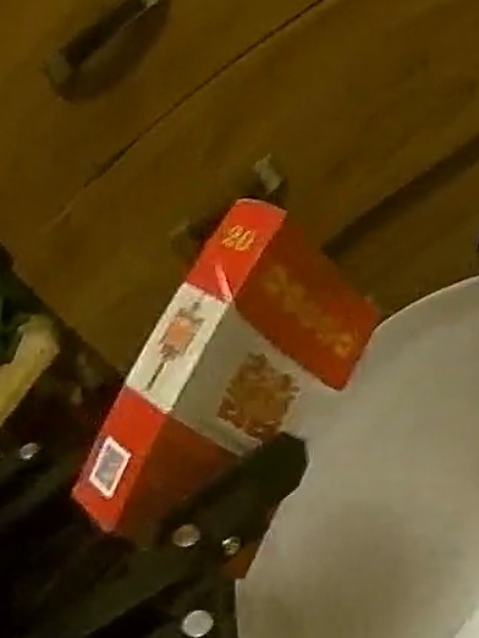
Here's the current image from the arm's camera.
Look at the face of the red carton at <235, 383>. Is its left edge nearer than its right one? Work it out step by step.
Normal (right, down, forward): [0.55, 0.26, -0.80]
Result: yes
